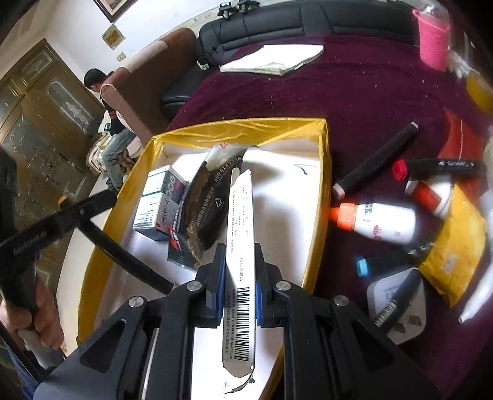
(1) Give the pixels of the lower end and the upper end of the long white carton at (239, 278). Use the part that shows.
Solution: (236, 384) and (241, 169)
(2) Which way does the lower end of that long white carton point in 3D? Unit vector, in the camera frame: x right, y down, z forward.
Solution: (0.00, 0.81, -0.59)
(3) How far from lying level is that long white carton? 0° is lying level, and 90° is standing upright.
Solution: 6 deg
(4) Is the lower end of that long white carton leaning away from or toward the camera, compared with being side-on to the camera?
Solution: toward the camera
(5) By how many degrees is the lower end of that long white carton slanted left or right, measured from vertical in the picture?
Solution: left by 1 deg
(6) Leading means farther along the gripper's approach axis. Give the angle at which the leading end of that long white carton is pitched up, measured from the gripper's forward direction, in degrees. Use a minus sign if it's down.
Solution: 40
